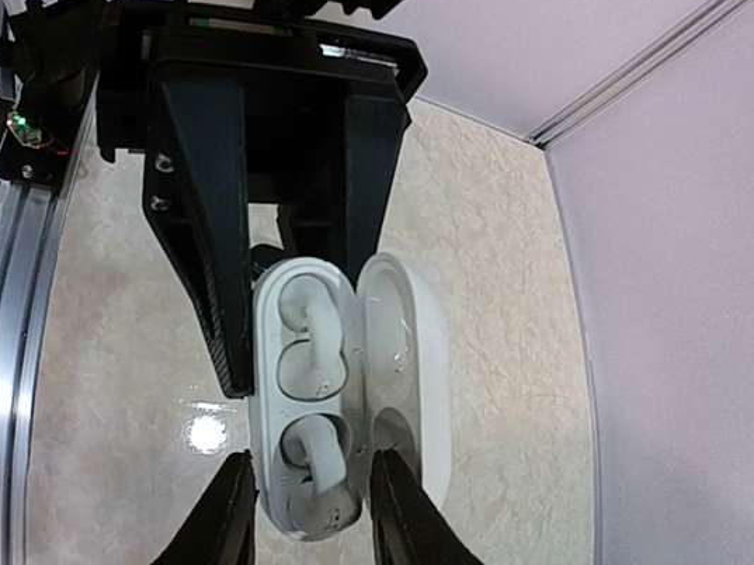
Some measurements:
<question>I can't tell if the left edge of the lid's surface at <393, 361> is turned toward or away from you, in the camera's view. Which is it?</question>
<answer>Away</answer>
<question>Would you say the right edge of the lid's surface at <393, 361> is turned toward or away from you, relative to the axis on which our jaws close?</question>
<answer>Toward</answer>
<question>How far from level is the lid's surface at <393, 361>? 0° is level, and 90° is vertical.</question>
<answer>87°</answer>
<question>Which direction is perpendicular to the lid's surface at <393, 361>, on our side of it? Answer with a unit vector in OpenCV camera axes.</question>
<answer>[-0.80, -0.03, -0.60]</answer>
